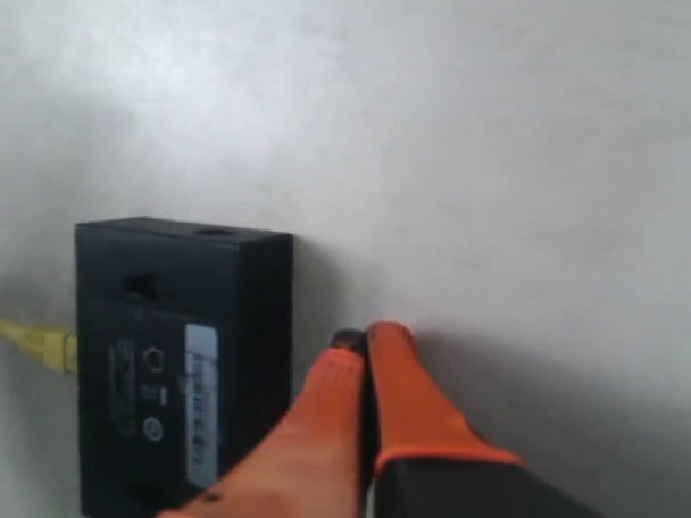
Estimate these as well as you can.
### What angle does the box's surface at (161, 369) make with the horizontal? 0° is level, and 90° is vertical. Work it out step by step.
Normal (right, down, forward): [-0.43, 0.12, -0.89]
Up: [-0.44, 0.13, -0.89]
Result: 0°

